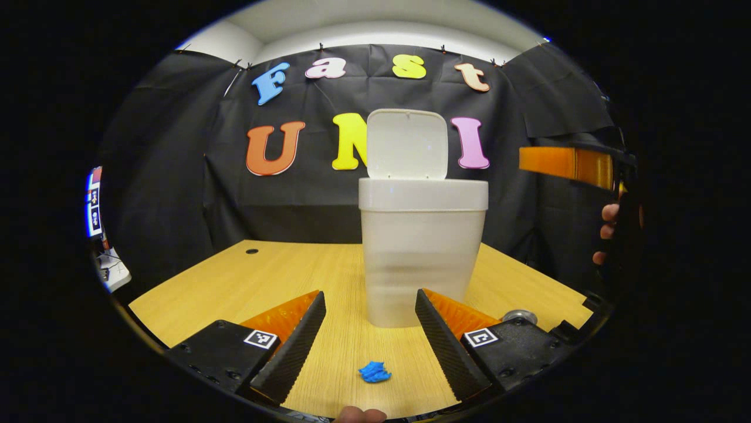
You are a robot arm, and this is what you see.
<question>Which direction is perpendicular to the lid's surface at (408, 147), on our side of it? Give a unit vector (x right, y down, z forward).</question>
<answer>(-0.03, 0.28, -0.96)</answer>
